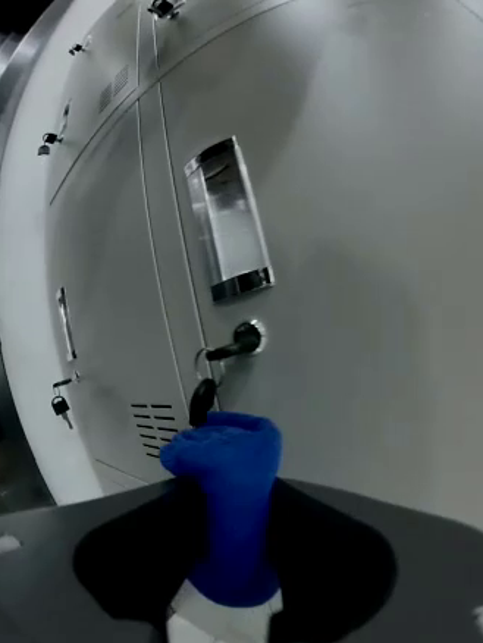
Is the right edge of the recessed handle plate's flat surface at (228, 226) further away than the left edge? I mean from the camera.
no

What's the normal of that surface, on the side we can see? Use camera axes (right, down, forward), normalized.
x=-0.48, y=0.03, z=-0.88

